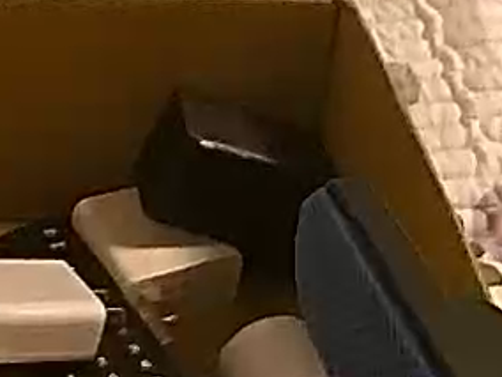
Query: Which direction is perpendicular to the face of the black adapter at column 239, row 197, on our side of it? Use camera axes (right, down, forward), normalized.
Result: x=0.18, y=0.51, z=-0.84
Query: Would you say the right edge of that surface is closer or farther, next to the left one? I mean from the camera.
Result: farther
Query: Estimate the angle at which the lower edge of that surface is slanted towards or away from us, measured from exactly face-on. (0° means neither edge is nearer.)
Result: 32 degrees away
